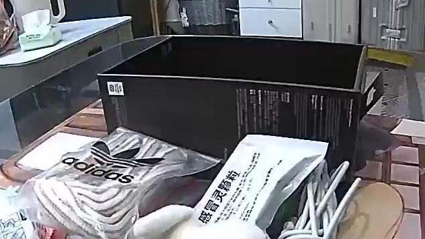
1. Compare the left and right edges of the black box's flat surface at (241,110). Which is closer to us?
right
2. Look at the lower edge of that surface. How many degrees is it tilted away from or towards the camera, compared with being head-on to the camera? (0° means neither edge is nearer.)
away by 21°
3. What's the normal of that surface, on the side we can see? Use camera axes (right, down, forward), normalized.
x=-0.32, y=0.36, z=-0.87
